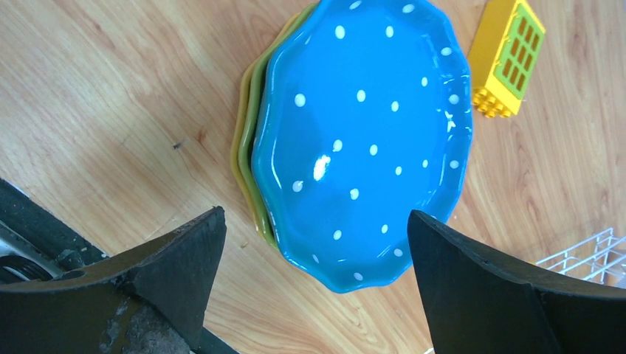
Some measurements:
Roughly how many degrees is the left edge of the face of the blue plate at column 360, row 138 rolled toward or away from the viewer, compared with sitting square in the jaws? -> toward the viewer by 36°
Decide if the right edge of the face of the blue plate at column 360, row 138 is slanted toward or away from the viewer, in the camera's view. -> away from the viewer
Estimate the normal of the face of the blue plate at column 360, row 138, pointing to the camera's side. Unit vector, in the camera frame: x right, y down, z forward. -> x=0.58, y=0.17, z=-0.80
